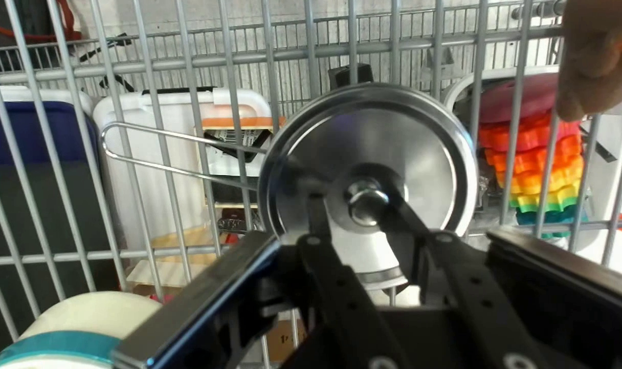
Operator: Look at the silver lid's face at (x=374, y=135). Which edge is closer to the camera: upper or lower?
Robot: The upper edge
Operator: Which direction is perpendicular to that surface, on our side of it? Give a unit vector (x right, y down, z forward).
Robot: x=-0.01, y=0.33, z=-0.94
